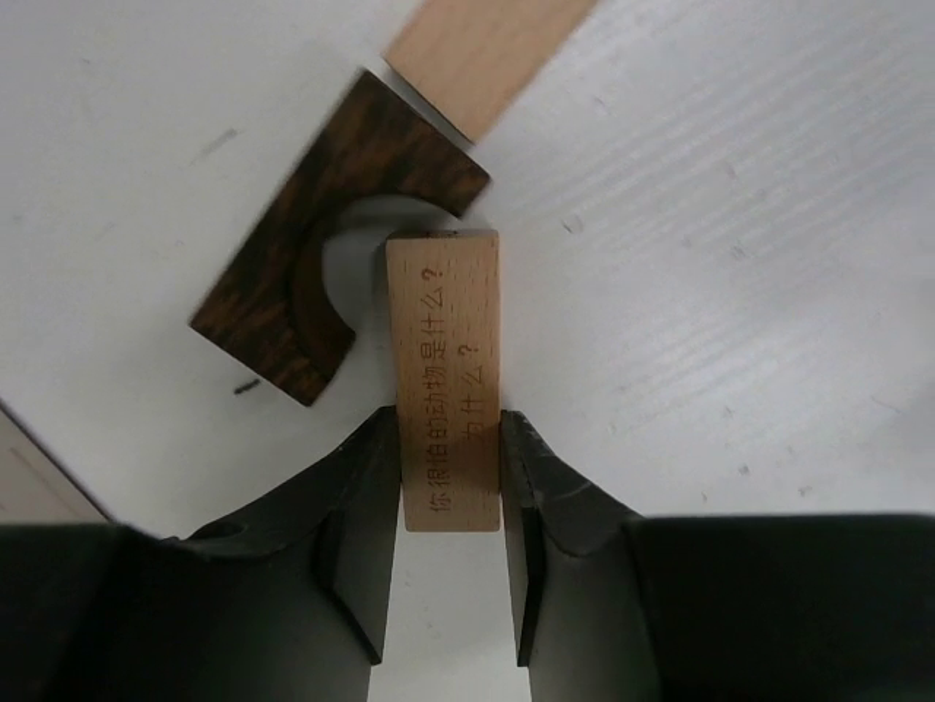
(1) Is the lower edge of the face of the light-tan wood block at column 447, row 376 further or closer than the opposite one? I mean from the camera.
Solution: Further
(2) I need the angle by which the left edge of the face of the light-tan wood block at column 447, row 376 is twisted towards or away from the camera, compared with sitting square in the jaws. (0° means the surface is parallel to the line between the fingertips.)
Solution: Away from the camera by 2°
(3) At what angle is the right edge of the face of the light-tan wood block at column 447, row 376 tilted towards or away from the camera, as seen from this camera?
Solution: Towards the camera by 5°
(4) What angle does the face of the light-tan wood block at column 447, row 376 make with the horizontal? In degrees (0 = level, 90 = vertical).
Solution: 4°
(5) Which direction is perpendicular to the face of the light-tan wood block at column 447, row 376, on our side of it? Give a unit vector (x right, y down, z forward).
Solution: (-0.05, 0.31, -0.95)
